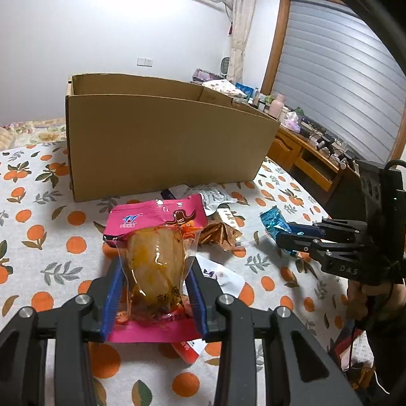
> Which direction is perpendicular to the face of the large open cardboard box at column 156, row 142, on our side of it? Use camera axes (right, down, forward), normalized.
[0.50, 0.69, -0.52]
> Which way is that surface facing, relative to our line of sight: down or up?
Down.
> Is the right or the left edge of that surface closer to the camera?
Left.
